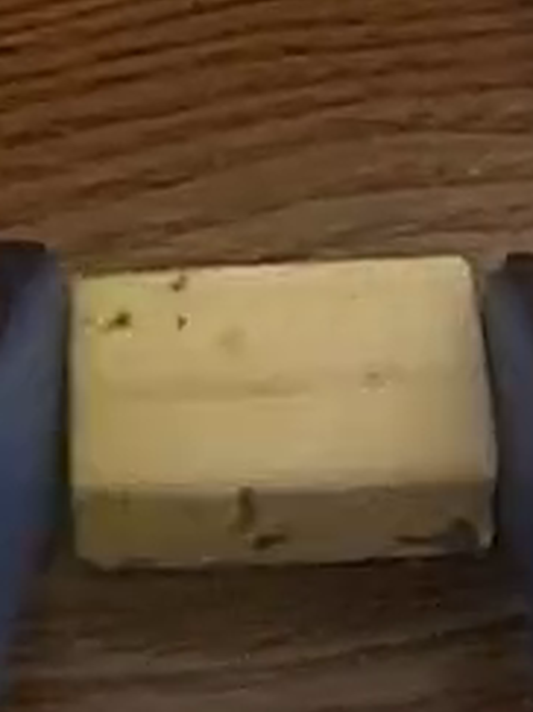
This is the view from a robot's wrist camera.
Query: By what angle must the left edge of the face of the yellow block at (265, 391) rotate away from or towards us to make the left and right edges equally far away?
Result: turn it 4 degrees towards us
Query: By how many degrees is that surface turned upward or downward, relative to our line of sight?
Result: 32 degrees up
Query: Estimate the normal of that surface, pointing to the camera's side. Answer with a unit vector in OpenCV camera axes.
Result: (-0.06, -0.54, -0.84)
